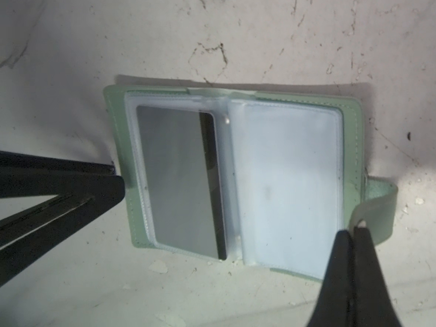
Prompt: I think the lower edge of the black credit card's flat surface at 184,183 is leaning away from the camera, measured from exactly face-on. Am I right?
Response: yes

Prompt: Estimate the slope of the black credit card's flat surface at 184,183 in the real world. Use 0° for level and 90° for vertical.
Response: 2°

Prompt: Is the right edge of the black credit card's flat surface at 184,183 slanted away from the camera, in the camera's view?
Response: no

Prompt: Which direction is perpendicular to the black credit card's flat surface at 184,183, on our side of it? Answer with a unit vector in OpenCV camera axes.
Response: x=-0.64, y=0.37, z=-0.67

